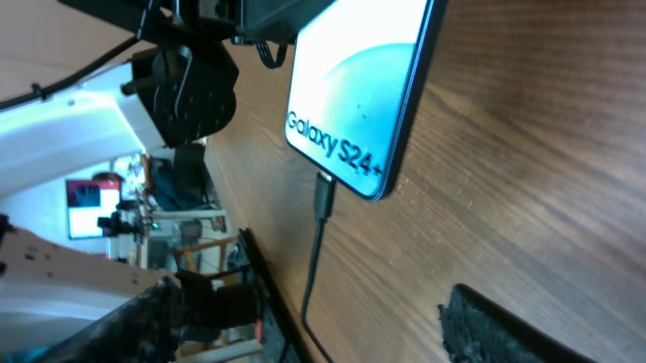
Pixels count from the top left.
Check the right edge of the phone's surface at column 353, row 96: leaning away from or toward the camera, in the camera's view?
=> toward the camera
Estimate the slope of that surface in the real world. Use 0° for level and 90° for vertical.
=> 9 deg
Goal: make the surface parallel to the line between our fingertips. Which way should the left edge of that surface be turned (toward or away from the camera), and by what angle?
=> turn it toward the camera by 51 deg
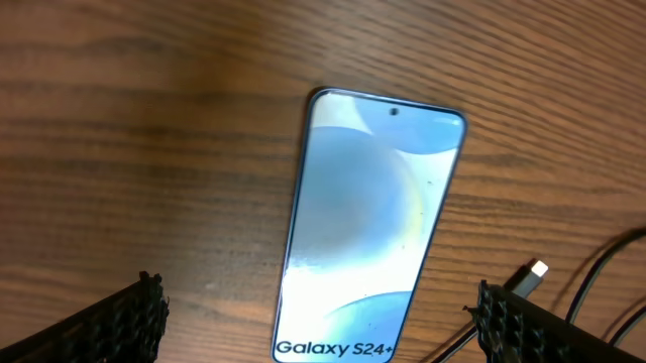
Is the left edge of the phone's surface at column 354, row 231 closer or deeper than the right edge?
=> closer
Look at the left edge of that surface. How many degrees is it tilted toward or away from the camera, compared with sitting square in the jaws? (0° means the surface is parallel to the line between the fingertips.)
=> toward the camera by 7 deg
